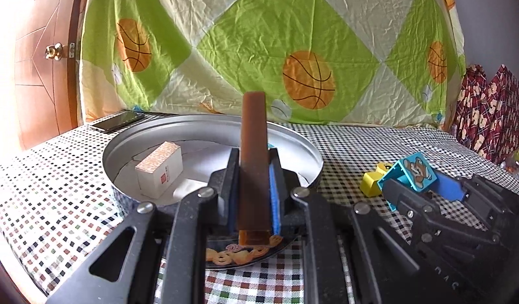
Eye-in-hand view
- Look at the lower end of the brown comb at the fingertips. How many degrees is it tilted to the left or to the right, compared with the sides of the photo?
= 0 degrees
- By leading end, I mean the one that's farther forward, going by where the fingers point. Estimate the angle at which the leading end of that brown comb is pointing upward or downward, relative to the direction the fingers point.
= 36 degrees up
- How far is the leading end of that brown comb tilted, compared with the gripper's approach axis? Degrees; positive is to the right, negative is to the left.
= 0
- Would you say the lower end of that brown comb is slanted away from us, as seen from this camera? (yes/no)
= No
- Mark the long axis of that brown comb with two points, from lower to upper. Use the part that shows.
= <253, 246> and <254, 91>
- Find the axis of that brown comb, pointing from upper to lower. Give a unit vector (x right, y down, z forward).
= x=0.01, y=0.91, z=-0.42
